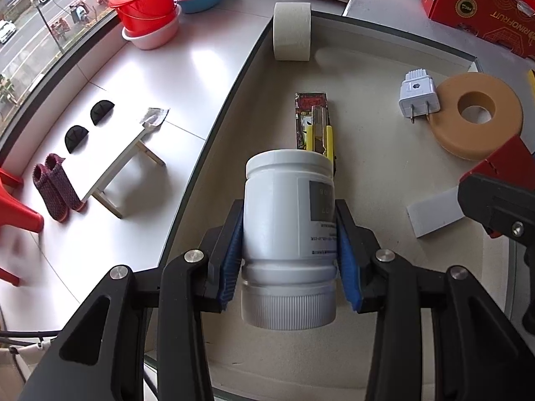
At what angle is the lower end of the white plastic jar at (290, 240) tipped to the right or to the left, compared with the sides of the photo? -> 0°
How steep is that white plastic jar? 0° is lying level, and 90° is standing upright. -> 6°
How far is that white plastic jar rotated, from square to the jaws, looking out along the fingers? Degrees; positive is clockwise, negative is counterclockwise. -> 0
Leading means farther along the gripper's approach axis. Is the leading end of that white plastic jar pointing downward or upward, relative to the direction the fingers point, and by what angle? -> 50° up
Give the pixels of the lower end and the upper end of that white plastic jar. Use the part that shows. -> (289, 330) and (290, 149)
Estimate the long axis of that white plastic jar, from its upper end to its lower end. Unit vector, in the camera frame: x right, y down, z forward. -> [-0.03, 0.98, -0.20]
